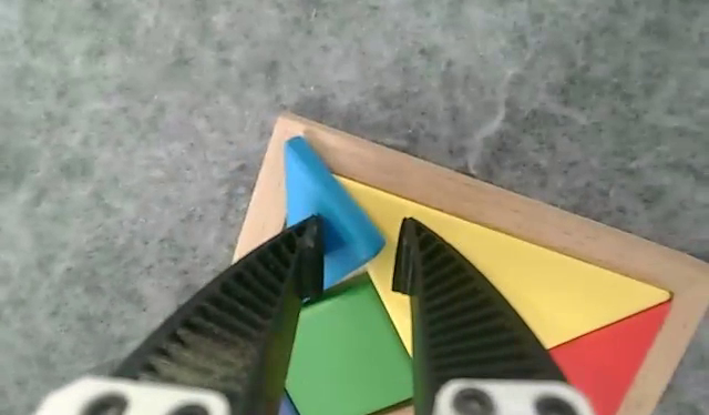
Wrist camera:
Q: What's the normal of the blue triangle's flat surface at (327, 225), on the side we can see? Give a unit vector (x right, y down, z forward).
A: [-0.50, 0.44, -0.75]
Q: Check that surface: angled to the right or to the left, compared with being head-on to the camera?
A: left
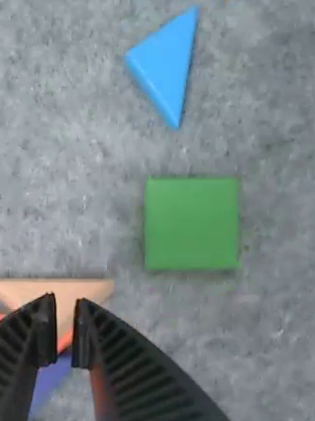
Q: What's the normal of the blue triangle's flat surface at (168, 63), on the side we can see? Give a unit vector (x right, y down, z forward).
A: [0.23, -0.03, -0.97]
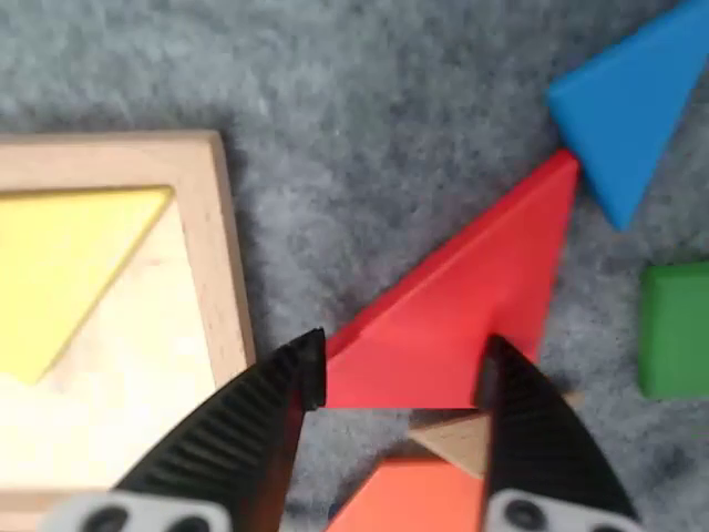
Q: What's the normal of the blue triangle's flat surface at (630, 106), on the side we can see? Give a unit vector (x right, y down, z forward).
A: [-0.05, 0.46, -0.89]
